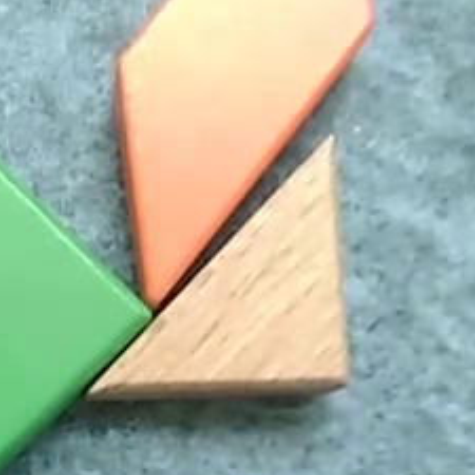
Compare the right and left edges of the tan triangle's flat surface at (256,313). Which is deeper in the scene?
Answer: The right edge
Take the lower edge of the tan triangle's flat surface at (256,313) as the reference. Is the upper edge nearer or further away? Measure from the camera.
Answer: Further away
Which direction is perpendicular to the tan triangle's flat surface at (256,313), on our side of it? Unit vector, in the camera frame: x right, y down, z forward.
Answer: (0.21, -0.33, -0.92)
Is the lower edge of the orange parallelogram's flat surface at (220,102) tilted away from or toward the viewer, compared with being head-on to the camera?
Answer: Toward the viewer
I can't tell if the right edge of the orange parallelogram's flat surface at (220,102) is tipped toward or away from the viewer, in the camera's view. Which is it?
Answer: Away from the viewer
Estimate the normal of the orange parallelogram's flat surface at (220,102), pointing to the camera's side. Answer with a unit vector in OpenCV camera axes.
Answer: (0.18, -0.29, -0.94)
